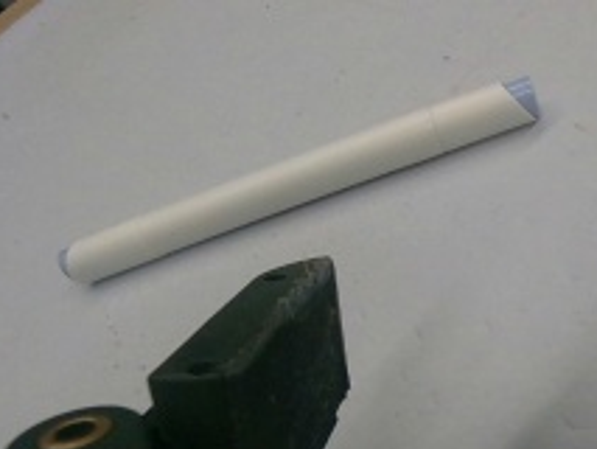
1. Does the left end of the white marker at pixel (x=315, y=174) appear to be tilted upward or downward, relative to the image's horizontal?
Downward
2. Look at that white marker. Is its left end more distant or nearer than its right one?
More distant
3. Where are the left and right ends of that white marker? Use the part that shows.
(x=62, y=269) and (x=534, y=93)
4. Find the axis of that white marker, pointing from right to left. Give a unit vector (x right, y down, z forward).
(-0.86, 0.35, 0.37)
